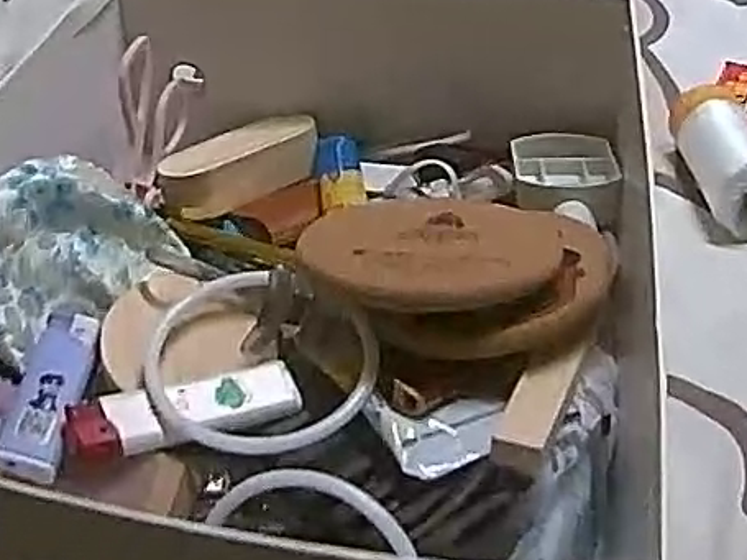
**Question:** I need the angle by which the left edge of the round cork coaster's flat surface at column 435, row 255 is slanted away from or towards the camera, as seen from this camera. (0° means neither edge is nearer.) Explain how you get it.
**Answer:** Normal (right, down, forward): (0.00, -0.91, -0.42)
Result: 2° towards.

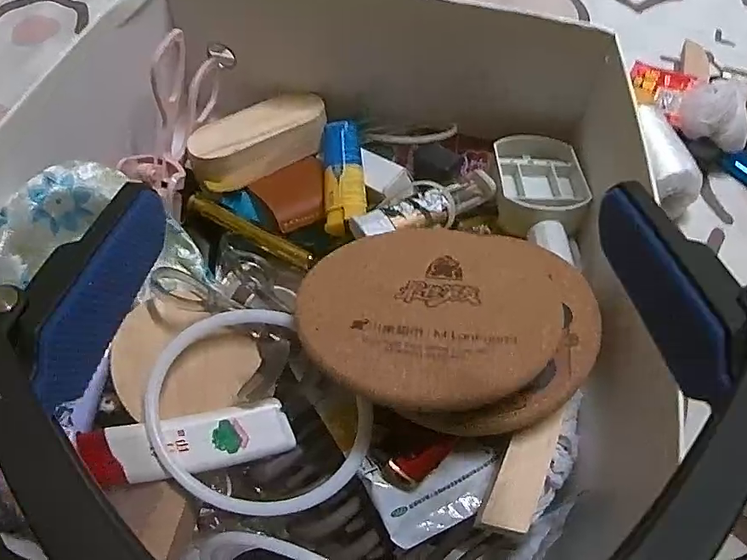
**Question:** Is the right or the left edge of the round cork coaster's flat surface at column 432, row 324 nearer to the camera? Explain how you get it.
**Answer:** Normal (right, down, forward): (0.09, -0.68, -0.73)
Result: Left.

